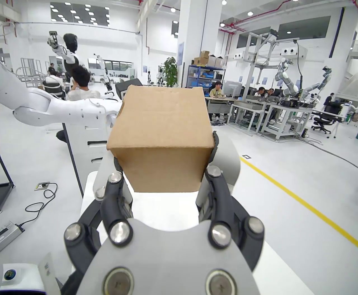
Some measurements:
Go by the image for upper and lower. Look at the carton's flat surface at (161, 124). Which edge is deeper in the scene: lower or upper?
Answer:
upper
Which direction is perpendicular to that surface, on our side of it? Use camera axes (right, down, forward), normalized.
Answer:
(0.05, -0.56, -0.83)
